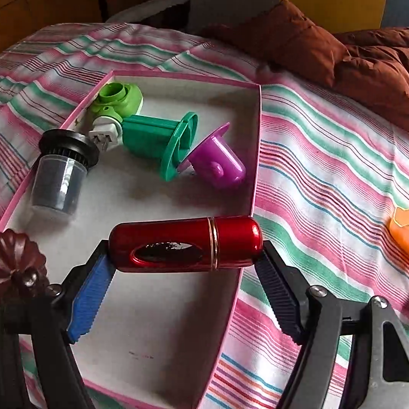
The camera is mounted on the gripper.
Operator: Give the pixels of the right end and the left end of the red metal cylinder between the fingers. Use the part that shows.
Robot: (262, 238) and (108, 250)
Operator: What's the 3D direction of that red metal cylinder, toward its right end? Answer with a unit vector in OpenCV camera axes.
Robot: x=0.99, y=-0.09, z=0.06
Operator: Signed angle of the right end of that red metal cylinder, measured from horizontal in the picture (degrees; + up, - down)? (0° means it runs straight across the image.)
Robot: 4
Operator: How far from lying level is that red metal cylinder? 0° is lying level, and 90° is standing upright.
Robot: 0 deg
